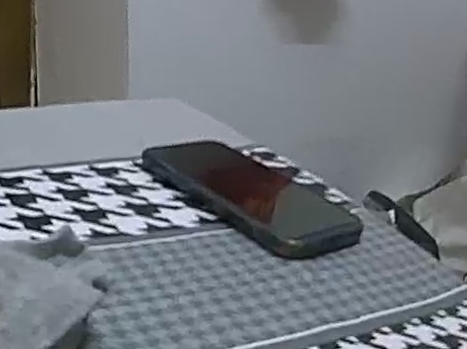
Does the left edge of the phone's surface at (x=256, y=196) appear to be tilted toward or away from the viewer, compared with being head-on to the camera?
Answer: Toward the viewer.
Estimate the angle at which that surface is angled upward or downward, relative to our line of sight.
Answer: 67 degrees upward.
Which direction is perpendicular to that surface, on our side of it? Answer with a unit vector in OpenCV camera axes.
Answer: (0.12, -0.93, -0.36)
